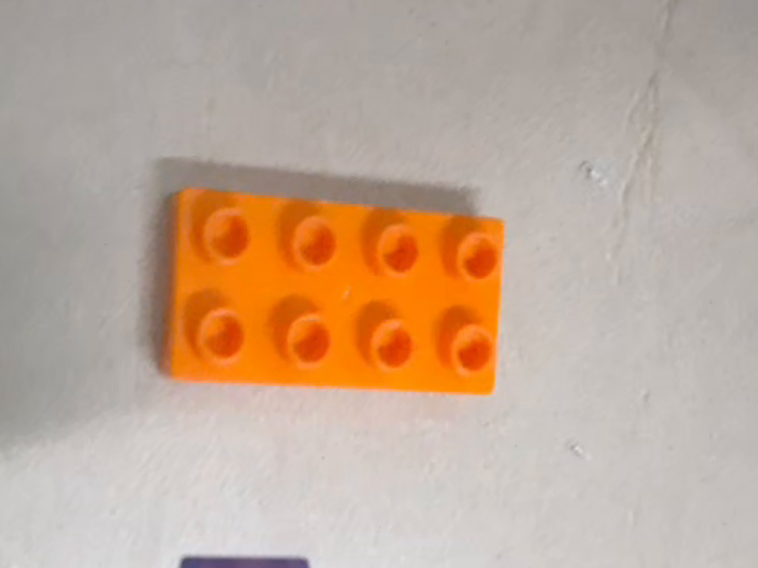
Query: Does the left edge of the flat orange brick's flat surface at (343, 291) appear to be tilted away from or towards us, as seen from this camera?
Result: towards us
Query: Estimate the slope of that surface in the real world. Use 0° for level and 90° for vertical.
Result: 5°
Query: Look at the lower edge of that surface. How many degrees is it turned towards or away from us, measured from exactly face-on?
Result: 6° towards us
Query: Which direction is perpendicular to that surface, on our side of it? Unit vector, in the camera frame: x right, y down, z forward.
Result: (0.37, -0.10, -0.92)
